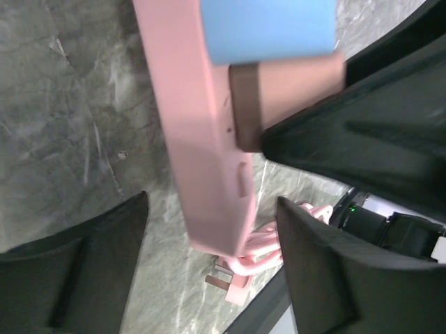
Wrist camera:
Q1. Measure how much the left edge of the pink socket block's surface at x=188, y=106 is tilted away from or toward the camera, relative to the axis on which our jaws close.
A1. 18° away from the camera.

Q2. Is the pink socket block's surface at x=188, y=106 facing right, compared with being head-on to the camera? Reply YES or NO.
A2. NO

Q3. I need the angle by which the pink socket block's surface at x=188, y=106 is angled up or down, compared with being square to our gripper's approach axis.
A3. 21° up.

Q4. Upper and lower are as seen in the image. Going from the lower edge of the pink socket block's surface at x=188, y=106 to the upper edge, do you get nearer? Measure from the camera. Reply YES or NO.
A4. YES

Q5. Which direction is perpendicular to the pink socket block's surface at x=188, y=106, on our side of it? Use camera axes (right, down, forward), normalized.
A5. x=-0.32, y=0.46, z=-0.83

